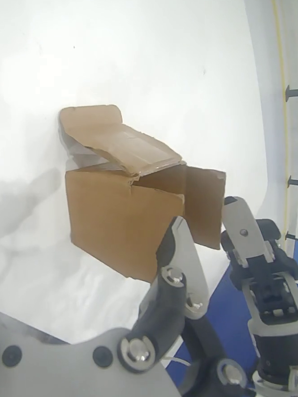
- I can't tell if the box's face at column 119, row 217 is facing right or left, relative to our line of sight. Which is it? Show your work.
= Normal (right, down, forward): (-0.49, 0.29, -0.82)
Result: Left
